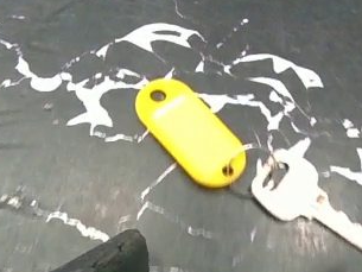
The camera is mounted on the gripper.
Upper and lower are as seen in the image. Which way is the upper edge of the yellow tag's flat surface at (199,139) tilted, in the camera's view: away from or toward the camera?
Away from the camera.
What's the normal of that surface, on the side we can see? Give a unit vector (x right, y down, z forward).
x=-0.02, y=-0.41, z=-0.91
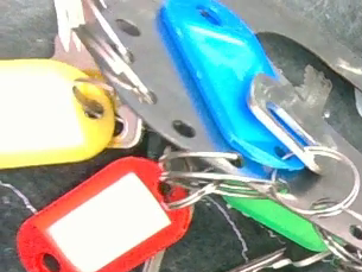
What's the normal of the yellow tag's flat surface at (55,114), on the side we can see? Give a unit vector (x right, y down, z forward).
x=0.03, y=0.12, z=-0.99
